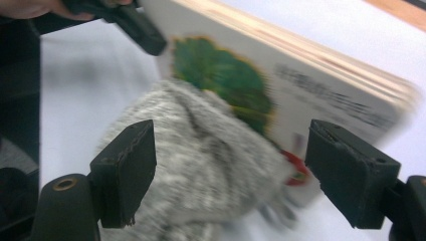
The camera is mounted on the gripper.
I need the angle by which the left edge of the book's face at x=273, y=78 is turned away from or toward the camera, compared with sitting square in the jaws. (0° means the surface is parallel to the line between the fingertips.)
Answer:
42° away
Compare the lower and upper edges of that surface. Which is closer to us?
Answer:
upper
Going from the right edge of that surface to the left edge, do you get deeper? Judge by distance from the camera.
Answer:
yes
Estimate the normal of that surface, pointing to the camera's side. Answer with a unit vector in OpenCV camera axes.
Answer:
x=-0.67, y=0.56, z=-0.49
